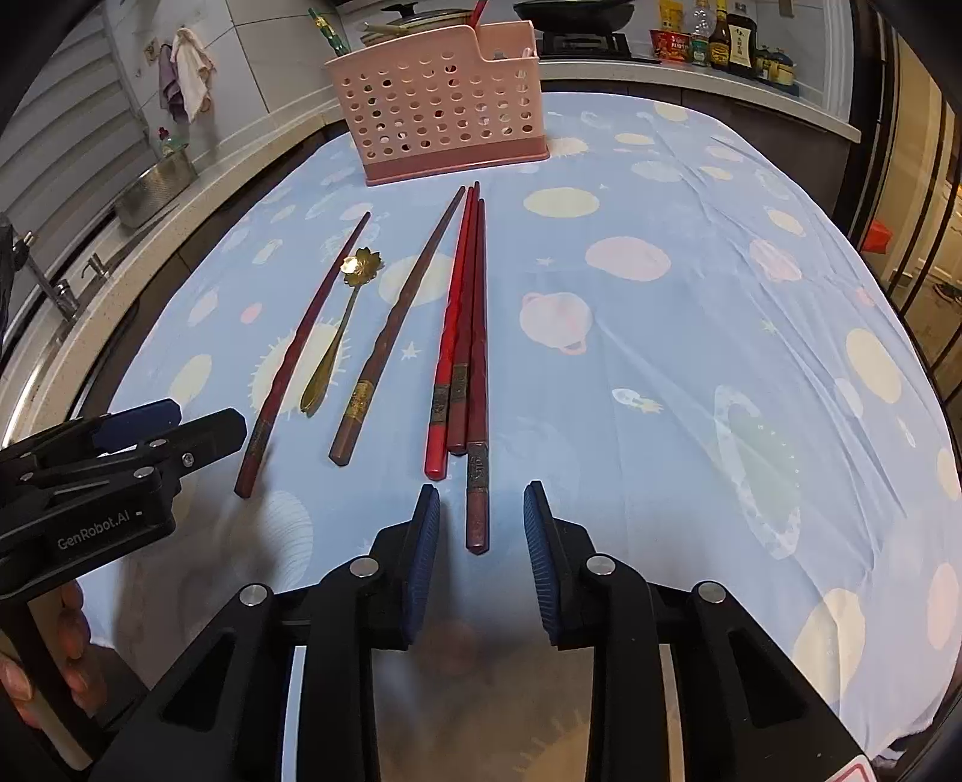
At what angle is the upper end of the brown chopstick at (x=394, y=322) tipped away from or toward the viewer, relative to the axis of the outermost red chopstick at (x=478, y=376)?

toward by 5°

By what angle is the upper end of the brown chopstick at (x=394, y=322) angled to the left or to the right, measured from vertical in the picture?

right by 25°

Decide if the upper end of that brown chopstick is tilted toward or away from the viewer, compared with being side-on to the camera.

away

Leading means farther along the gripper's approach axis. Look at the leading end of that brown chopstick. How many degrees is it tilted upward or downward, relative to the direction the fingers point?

up by 43°

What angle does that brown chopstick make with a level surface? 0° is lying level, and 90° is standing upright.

1°

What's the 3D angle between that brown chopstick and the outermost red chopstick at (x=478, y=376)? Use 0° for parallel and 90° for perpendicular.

10°

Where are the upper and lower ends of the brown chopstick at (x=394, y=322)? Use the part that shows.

(x=464, y=186) and (x=336, y=464)

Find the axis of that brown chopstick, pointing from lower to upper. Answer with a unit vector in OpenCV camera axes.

(0.18, -0.81, 0.55)

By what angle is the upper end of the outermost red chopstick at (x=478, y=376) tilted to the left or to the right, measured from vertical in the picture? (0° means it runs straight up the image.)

right by 1°

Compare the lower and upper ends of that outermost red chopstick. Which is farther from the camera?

upper

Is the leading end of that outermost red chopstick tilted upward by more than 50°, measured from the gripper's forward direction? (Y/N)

N

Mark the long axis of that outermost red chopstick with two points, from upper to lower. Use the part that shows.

(x=481, y=199) and (x=476, y=554)

